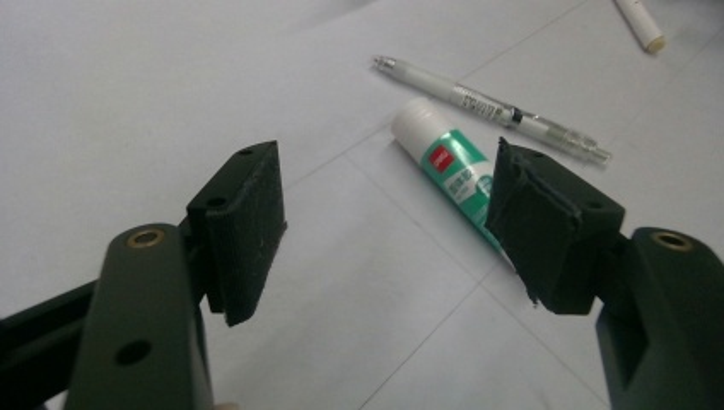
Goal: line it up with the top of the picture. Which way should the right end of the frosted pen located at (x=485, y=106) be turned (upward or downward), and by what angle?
Turn it upward by 23°

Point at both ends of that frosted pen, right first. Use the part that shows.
(x=609, y=158) and (x=374, y=59)

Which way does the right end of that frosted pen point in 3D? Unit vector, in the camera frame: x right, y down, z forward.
(0.89, 0.43, -0.13)

